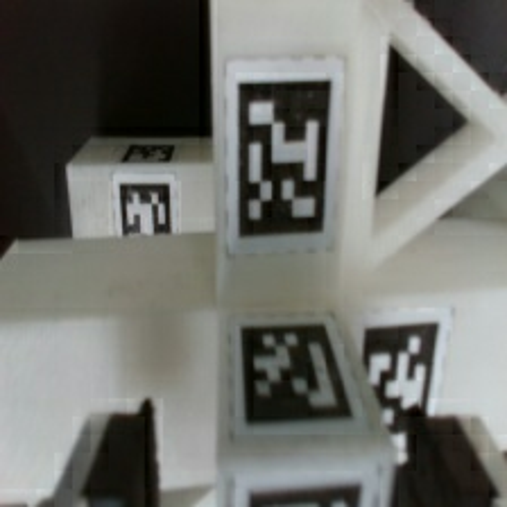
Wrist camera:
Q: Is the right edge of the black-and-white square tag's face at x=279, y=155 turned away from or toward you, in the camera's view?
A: away
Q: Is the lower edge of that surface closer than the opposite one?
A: no
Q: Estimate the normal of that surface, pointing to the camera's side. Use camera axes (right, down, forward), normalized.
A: x=0.10, y=0.36, z=-0.93
